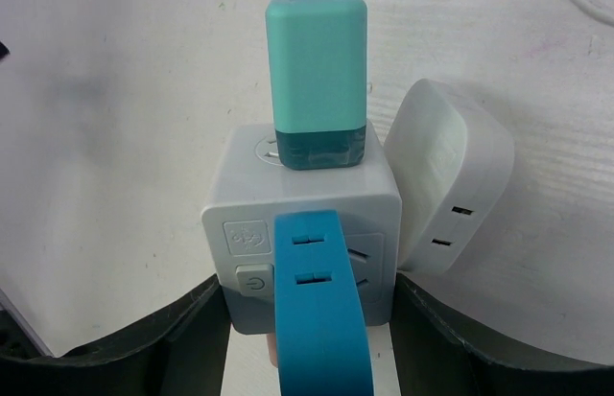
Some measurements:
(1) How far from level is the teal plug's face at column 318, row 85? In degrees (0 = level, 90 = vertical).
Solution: 46°
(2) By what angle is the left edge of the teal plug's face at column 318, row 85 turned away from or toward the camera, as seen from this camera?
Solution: toward by 1°
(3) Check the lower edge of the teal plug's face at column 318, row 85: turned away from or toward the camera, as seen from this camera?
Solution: away
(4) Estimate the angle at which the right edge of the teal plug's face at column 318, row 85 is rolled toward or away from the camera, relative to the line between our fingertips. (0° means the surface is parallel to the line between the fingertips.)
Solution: away by 1°
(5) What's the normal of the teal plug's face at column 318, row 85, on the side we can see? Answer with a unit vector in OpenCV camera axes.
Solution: x=0.00, y=0.46, z=-0.89
